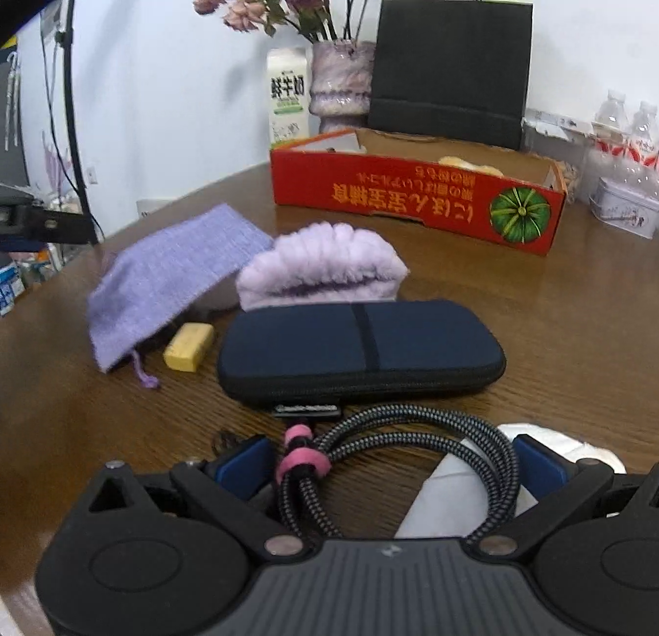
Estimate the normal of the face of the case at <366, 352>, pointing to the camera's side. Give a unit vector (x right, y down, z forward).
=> (-0.02, -0.77, -0.63)
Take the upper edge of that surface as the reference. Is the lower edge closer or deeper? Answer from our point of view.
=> closer
